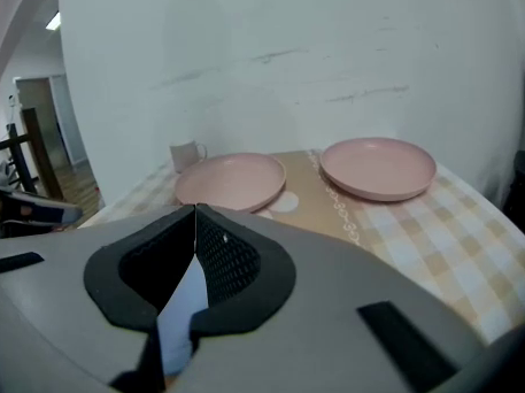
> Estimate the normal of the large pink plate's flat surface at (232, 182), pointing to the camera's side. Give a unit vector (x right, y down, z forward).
(-0.07, -0.79, -0.60)
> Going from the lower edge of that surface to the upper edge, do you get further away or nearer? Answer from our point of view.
Further away
